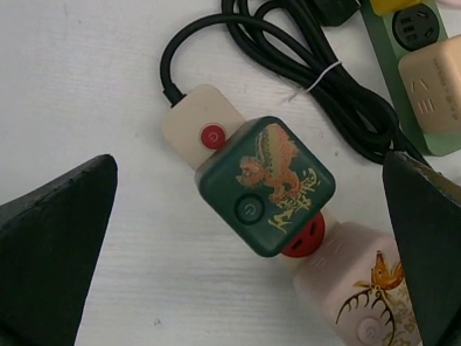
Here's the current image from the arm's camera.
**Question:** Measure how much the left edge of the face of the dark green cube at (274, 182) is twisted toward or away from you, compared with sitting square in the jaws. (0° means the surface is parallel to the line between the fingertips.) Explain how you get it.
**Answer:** Normal (right, down, forward): x=0.11, y=0.08, z=-0.99
Line between the fingertips: x=1.00, y=0.01, z=-0.08
Result: 11 deg toward

